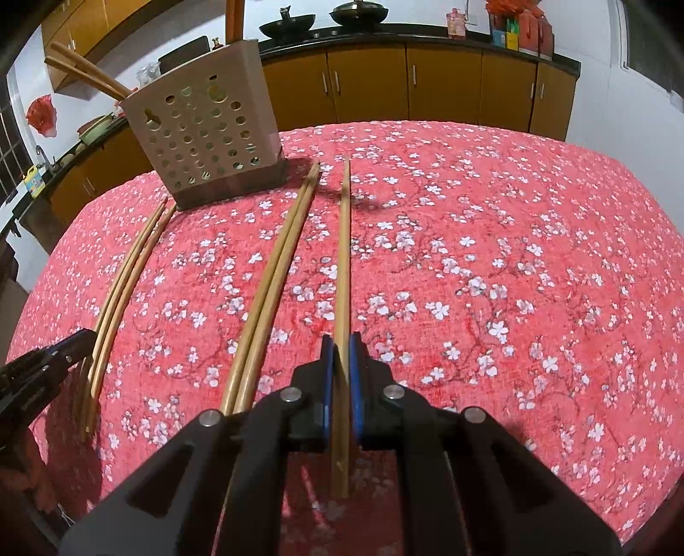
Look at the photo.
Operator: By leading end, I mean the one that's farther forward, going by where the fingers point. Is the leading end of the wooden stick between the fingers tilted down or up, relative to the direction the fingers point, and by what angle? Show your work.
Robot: Ends: upper <345, 158>; lower <339, 497>
Axis, lower to upper (right, down, forward): x=0.02, y=-0.78, z=0.63
Fingers: x=-0.01, y=-0.25, z=0.97
Result: up by 36 degrees
